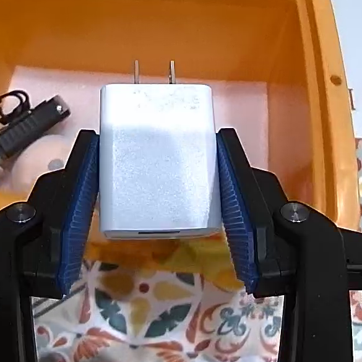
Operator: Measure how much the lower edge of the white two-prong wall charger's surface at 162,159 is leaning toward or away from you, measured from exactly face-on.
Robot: 8 degrees toward me
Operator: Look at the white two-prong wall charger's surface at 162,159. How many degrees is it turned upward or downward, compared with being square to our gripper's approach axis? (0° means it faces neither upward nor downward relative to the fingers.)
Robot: 40 degrees upward
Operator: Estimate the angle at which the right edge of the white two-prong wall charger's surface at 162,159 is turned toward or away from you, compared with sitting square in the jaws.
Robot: 2 degrees toward me
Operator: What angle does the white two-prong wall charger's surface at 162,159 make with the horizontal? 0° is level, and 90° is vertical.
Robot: 12 degrees
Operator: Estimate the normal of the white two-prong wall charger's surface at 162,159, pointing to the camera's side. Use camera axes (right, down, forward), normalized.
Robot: [0.03, -0.08, -1.00]
